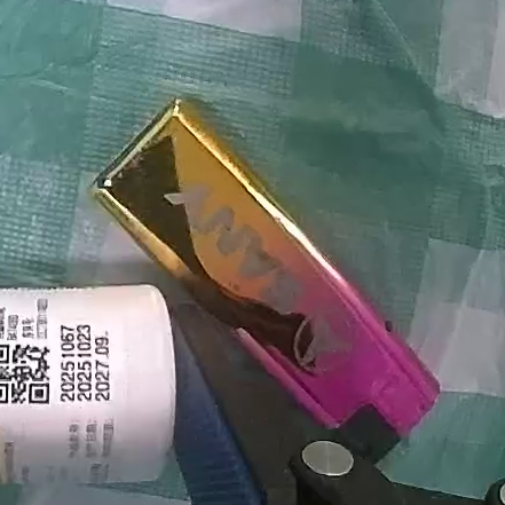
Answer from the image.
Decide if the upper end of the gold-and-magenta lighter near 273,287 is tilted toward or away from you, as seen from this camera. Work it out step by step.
Ends: upper 129,144; lower 410,432
Axis, lower to upper (right, down, forward): (-0.68, -0.68, -0.29)
Result: Toward me
